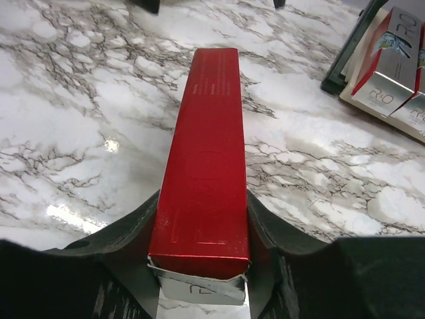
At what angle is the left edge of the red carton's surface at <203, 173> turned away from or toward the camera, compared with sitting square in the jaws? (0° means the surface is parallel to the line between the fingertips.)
Toward by 1°.

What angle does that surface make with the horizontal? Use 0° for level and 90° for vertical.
17°.

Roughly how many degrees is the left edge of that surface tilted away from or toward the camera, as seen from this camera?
Away by 2°.

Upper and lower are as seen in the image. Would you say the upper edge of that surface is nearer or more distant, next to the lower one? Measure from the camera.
More distant.

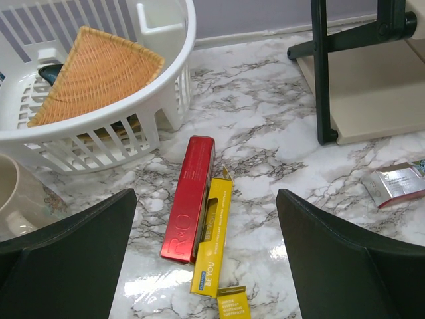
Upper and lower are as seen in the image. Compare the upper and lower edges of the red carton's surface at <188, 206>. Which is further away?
Upper.

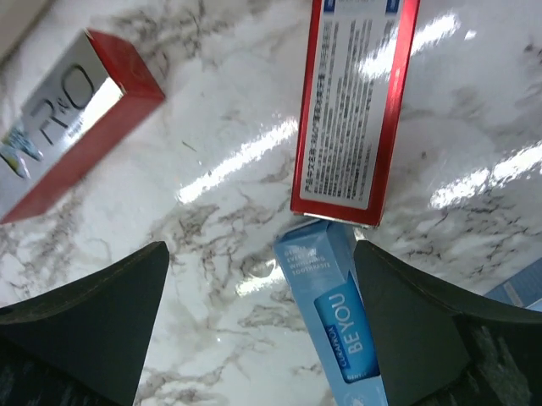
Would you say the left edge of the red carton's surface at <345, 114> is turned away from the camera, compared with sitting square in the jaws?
Yes.

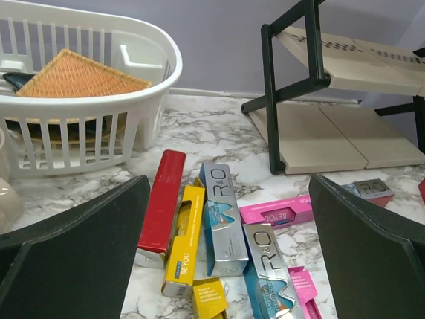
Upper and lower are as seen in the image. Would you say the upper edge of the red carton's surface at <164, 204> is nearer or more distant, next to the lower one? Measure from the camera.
More distant.

